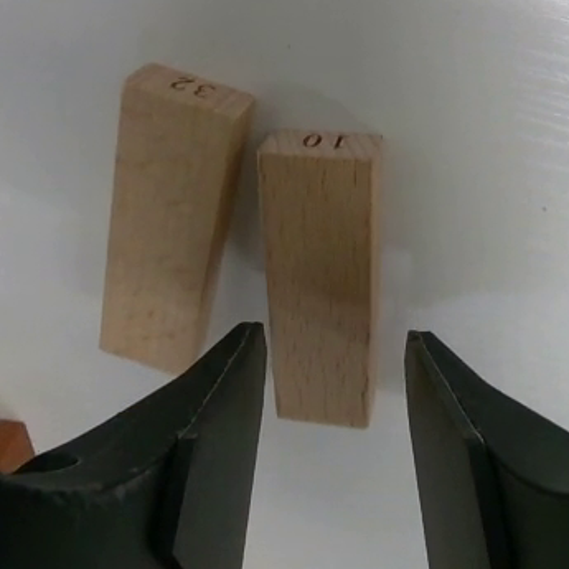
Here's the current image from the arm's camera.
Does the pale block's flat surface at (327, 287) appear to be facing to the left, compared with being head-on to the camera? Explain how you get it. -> Normal (right, down, forward): [-0.25, 0.53, -0.81]
Result: yes
